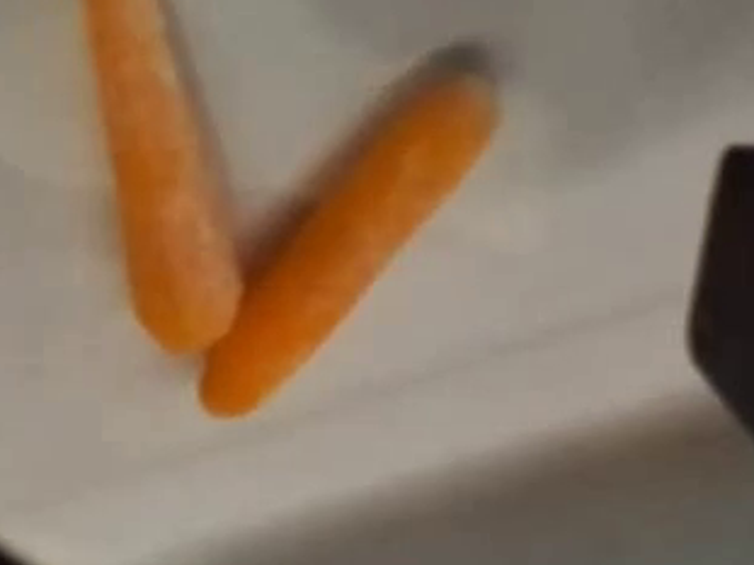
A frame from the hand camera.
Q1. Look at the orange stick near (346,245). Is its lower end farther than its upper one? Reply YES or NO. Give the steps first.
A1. Ends: lower (209,410); upper (486,76)
Axis, upper to lower (right, down, forward): x=-0.63, y=0.76, z=0.15
Result: YES

